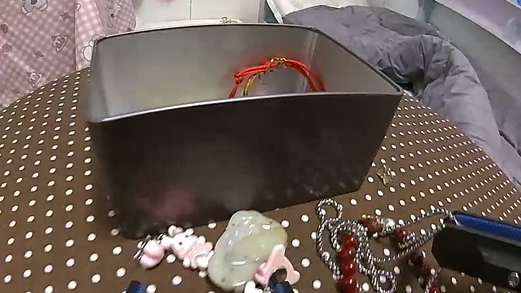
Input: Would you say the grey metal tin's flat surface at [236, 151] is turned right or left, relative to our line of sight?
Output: Right.
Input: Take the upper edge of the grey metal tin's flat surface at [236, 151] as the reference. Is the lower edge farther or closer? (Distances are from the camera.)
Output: Farther.
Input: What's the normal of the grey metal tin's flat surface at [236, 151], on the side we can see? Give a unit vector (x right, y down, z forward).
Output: x=0.39, y=0.61, z=-0.69
